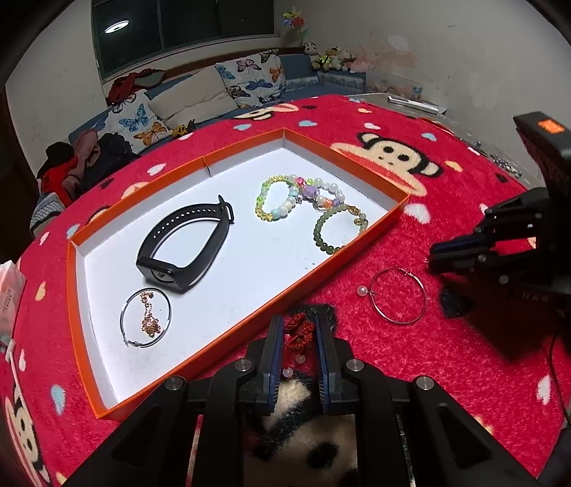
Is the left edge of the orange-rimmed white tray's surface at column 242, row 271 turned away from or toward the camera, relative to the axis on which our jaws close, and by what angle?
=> 1 degree toward
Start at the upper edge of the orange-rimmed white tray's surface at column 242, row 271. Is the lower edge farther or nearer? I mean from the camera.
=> nearer
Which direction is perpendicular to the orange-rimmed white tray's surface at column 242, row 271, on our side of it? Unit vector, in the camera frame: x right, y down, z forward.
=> (-0.02, -0.64, -0.77)
